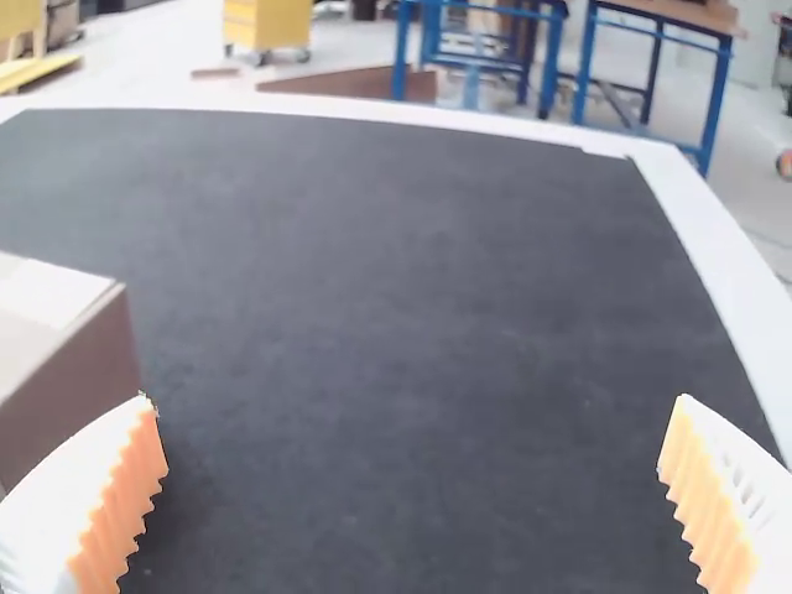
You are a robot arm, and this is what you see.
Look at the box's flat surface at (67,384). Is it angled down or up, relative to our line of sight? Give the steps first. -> Normal (right, down, forward): x=0.97, y=0.20, z=-0.15
Result: down
